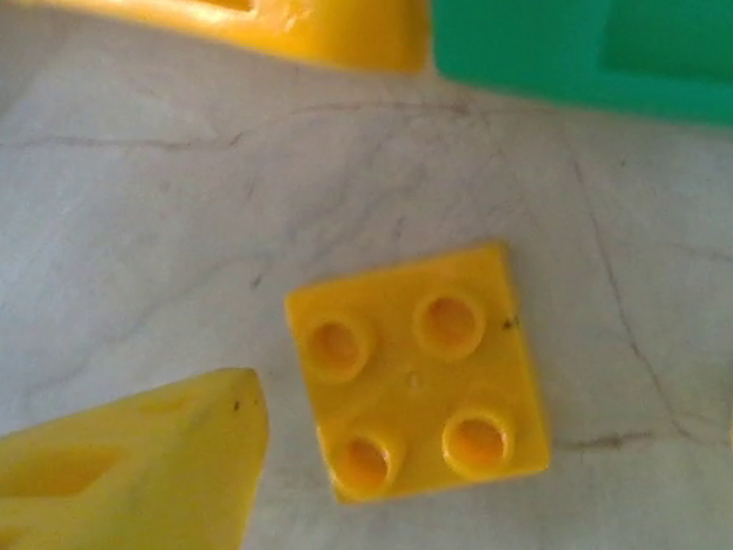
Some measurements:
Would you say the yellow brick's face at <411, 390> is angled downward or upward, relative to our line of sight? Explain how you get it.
Normal (right, down, forward): x=-0.30, y=0.13, z=-0.95
Result: Downward.

